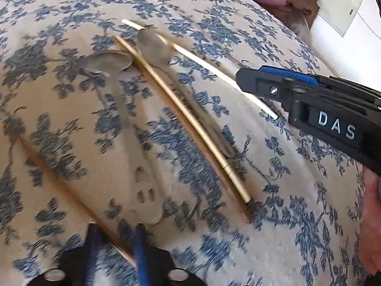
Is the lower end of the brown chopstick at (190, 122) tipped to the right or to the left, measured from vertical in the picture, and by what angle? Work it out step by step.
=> Ends: lower (253, 219); upper (114, 35)
Result: Right by 37 deg
